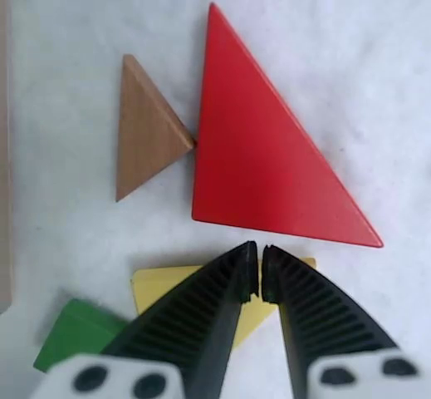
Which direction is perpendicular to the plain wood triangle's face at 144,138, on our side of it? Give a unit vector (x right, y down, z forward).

[-0.25, 0.33, -0.91]

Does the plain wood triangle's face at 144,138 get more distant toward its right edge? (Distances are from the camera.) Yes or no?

no

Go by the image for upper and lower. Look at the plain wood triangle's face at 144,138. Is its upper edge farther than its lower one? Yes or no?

no

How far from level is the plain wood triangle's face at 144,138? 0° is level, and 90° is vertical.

3 deg

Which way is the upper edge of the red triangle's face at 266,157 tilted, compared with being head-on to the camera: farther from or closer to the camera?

closer

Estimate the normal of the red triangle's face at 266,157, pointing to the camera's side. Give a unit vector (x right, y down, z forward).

[-0.16, 0.33, -0.93]

